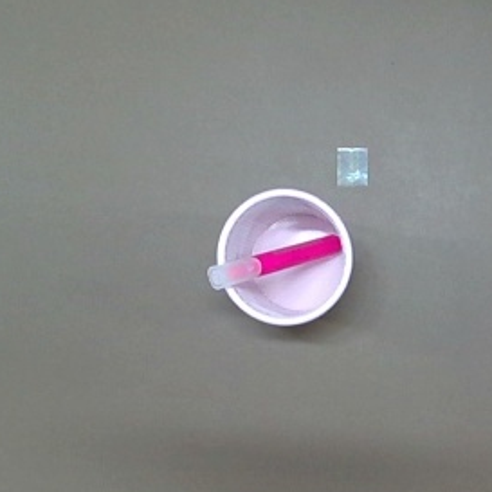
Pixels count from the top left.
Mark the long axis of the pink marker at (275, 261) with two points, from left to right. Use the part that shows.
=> (209, 280) and (341, 242)
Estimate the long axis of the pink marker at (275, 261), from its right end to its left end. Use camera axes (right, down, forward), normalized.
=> (-0.73, 0.19, -0.65)
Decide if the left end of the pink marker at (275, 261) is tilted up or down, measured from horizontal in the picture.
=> down
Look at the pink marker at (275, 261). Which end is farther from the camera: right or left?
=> right
